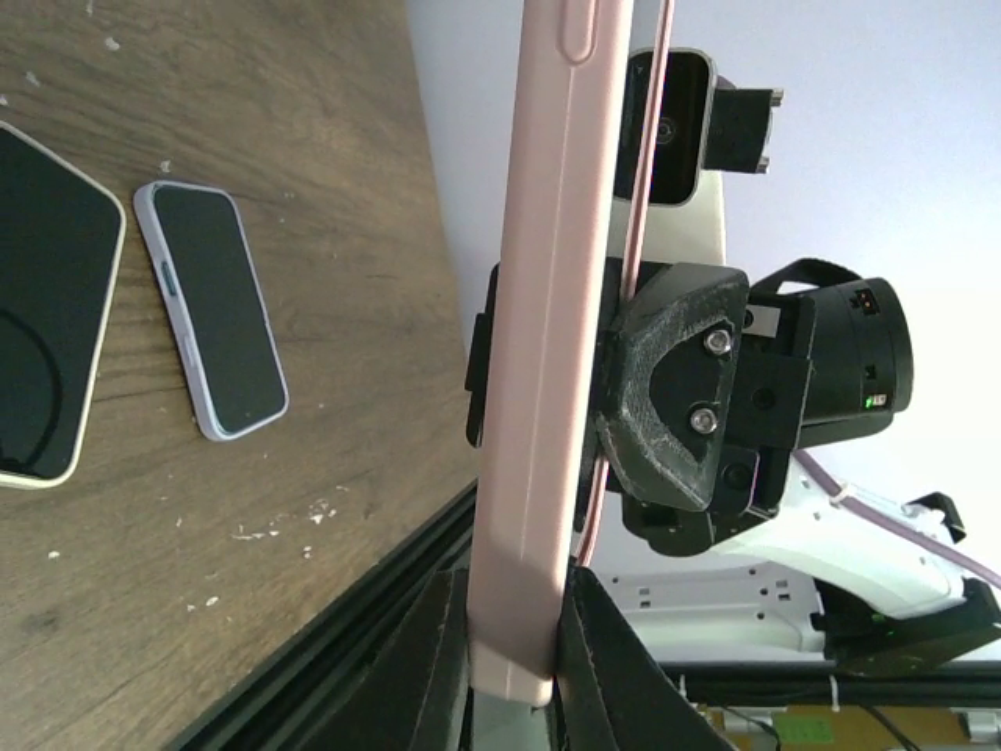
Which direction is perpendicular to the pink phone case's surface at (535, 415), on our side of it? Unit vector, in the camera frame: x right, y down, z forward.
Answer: [-0.05, 0.11, -0.99]
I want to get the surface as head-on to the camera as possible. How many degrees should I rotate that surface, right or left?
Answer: 0 degrees
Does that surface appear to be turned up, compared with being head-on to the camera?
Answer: no
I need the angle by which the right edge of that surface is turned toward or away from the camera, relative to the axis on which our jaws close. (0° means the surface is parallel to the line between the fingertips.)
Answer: toward by 2 degrees
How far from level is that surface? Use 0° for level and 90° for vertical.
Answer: 77 degrees
